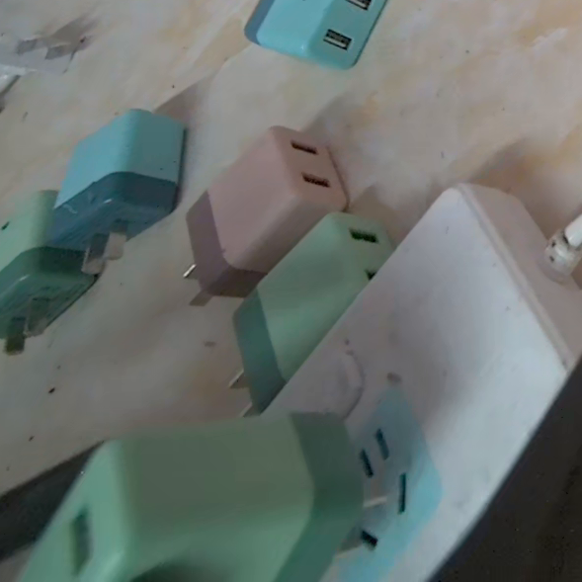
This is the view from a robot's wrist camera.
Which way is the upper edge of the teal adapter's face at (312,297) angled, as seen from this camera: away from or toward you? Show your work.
Normal (right, down, forward): [-0.74, -0.24, -0.62]
Result: Away from me
